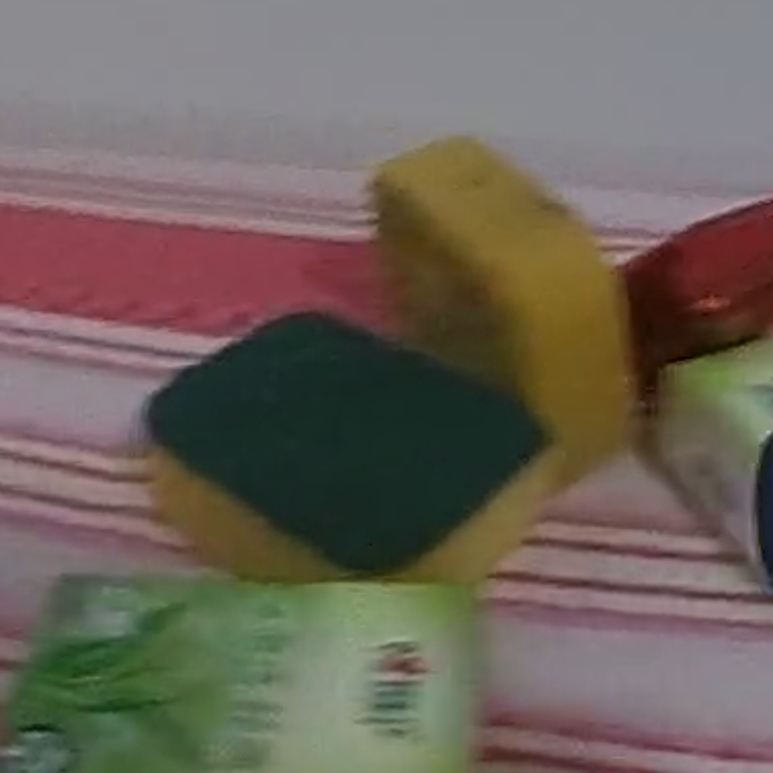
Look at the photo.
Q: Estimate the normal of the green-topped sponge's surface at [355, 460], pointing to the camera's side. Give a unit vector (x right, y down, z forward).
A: [-0.01, -0.74, -0.67]
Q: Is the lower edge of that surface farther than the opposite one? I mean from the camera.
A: No.
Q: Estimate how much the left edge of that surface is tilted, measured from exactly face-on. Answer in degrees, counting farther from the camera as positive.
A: 2
